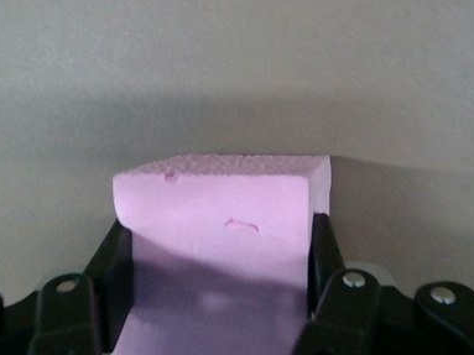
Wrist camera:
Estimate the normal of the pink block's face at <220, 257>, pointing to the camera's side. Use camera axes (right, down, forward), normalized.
(-0.20, 0.25, -0.95)

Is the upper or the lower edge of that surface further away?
the lower edge

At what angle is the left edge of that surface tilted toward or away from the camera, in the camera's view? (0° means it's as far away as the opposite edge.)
away from the camera by 14 degrees

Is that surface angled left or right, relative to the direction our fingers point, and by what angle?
left by 10 degrees

